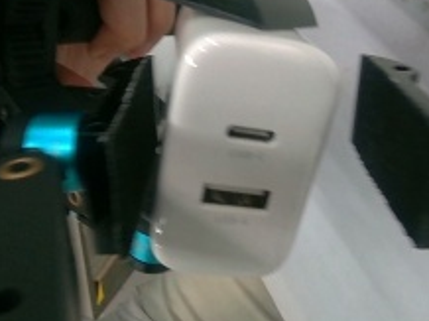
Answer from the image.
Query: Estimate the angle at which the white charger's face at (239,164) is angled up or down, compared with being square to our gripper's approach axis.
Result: Down by 3°.
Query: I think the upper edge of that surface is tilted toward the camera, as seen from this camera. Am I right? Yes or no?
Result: Yes.
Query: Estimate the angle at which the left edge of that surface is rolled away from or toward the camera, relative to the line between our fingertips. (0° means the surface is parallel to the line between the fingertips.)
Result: 0°.
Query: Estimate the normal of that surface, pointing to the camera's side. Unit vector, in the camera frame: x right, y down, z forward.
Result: x=-0.01, y=0.47, z=-0.88
